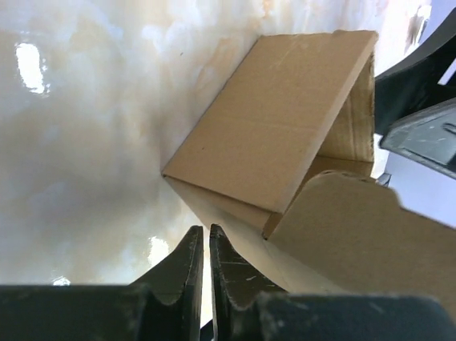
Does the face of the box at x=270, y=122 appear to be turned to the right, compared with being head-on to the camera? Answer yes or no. No.
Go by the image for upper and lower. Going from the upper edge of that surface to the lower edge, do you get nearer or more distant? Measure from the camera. Nearer.
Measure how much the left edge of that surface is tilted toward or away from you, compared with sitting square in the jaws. 24° away.
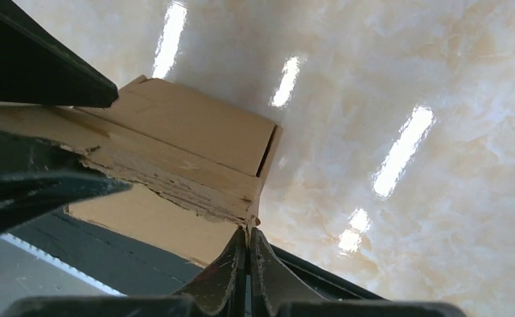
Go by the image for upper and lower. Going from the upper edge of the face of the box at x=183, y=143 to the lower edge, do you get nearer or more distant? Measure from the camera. Nearer.
